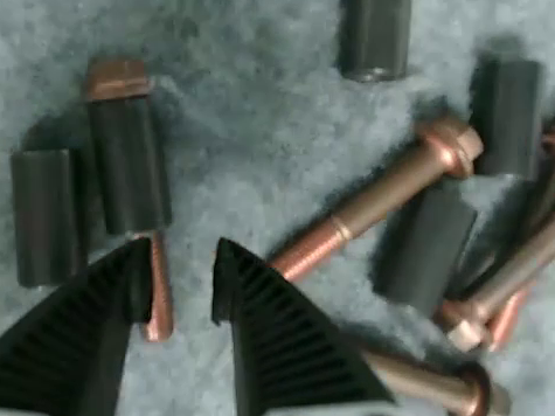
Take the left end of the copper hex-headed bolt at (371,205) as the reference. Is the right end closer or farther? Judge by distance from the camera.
farther
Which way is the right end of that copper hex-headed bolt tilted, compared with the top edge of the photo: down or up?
up
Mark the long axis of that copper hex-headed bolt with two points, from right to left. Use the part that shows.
(473,130) and (278,273)
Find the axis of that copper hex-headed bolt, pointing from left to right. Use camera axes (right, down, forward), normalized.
x=0.80, y=-0.58, z=0.16
